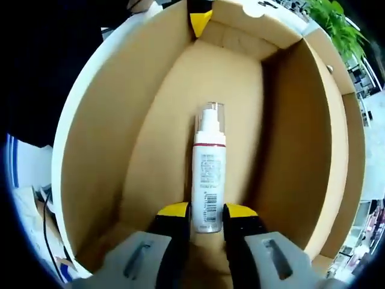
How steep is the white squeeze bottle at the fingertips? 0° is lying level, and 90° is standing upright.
1 degree
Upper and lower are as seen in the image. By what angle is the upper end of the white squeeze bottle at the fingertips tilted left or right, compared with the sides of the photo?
3 degrees right
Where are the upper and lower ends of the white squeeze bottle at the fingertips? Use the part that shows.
[211, 102] and [205, 233]
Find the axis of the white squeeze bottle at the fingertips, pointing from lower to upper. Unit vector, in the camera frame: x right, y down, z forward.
[0.05, -0.99, 0.12]
